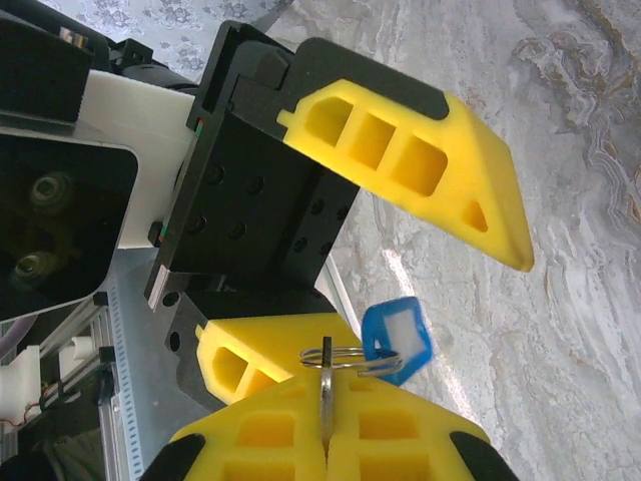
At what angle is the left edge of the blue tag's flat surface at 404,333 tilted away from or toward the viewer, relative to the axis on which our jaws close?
38° toward
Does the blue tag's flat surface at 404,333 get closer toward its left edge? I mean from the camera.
yes
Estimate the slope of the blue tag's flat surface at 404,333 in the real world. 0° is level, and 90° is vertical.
75°
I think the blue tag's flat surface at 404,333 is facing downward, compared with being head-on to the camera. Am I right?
no
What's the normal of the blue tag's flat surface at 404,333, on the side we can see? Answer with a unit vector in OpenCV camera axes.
x=0.60, y=-0.37, z=-0.71
